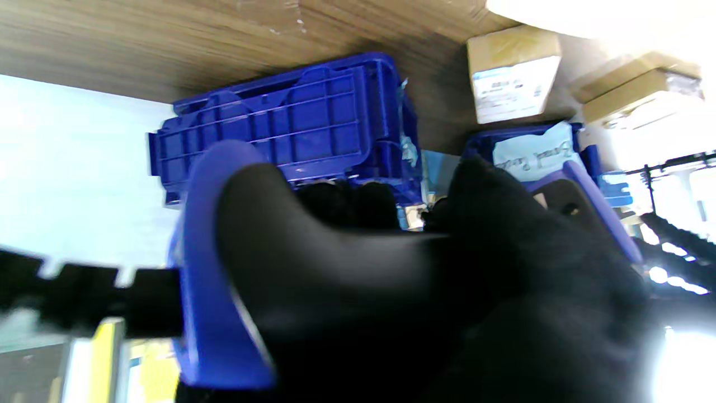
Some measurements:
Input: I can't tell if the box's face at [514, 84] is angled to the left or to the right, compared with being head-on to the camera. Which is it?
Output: Right
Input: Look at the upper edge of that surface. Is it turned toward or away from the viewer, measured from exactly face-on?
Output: Toward
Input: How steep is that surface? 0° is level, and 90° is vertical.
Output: 1 degree
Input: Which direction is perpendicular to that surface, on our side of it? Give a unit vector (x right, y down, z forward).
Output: x=0.07, y=0.98, z=-0.20
